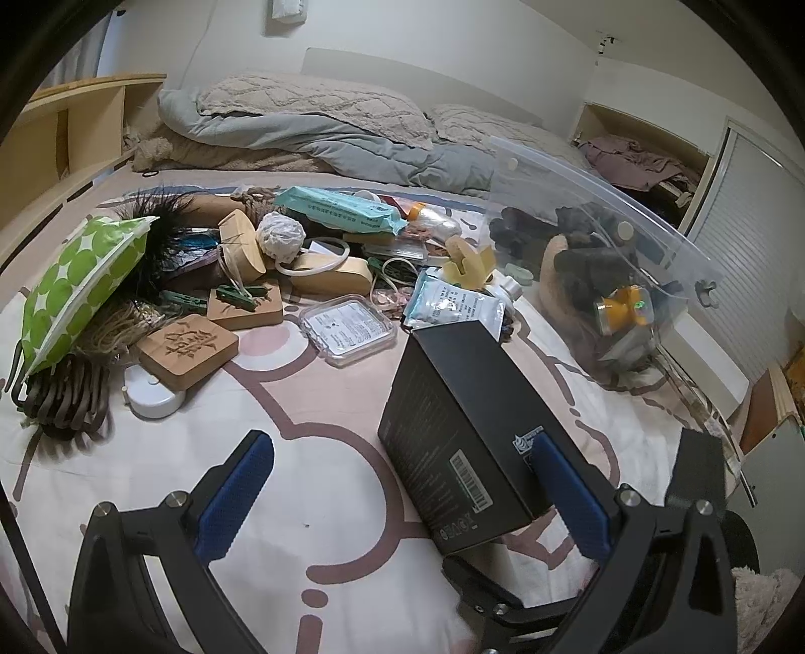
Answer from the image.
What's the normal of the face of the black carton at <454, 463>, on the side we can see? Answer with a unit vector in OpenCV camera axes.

(-0.86, 0.11, -0.50)

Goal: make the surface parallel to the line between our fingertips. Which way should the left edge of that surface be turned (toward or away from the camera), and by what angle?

turn it toward the camera by 60°

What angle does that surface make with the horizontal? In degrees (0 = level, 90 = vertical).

89°

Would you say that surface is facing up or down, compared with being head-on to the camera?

down

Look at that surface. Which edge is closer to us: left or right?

right

